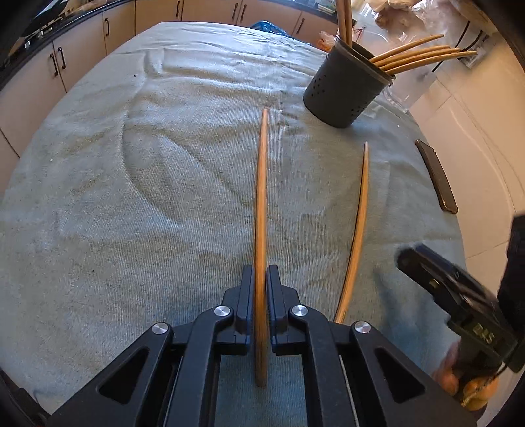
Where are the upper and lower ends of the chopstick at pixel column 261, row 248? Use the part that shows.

column 262, row 107 and column 260, row 387

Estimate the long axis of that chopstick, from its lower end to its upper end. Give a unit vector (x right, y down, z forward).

(0.00, -0.90, 0.43)

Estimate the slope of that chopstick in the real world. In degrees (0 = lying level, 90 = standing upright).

2 degrees

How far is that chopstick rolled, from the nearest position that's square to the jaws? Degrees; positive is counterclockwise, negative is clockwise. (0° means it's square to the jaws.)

-1

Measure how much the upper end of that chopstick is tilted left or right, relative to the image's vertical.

0 degrees

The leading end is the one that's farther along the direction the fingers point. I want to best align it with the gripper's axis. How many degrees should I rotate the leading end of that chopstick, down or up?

turn it 50 degrees down

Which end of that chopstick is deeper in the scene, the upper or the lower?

the upper end

